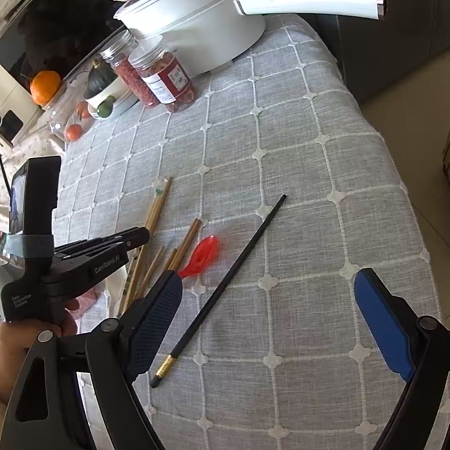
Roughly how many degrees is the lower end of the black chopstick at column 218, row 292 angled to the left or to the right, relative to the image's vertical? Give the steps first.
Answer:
Ends: lower column 151, row 387; upper column 285, row 194
Result: Left by 35°.
